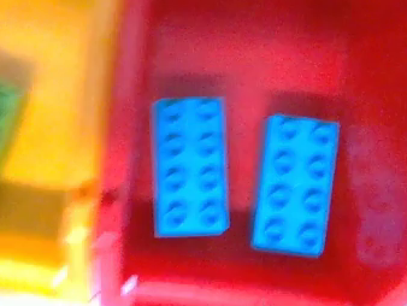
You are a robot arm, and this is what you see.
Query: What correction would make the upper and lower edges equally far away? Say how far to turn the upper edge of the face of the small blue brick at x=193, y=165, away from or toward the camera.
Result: Turn it toward the camera by 1°.
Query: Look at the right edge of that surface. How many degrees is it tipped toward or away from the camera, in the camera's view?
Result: Away by 6°.
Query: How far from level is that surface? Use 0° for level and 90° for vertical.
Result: 2°.
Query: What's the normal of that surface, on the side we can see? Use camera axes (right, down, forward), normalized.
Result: x=0.12, y=-0.04, z=-0.99
